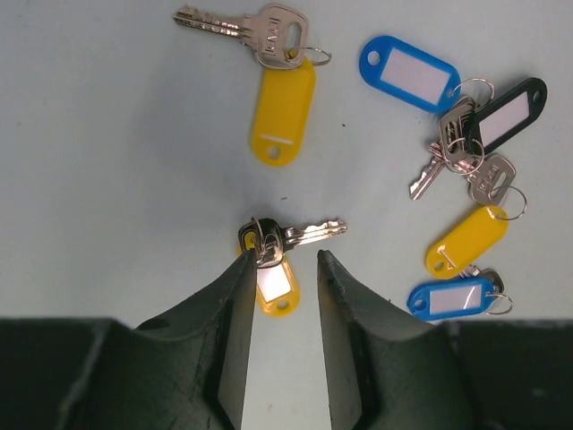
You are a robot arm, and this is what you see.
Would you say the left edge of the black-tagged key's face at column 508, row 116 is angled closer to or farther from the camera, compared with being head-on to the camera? Closer
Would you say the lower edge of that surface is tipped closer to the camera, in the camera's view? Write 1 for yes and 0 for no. 0
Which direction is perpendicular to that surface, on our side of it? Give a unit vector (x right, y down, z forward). [0.29, 0.32, -0.90]
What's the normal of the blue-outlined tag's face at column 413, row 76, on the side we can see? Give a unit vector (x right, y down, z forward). [0.10, 0.26, -0.96]
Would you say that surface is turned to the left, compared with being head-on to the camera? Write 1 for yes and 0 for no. 0
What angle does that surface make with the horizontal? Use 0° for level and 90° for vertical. 3 degrees
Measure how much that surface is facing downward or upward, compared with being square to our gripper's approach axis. Up by 35 degrees
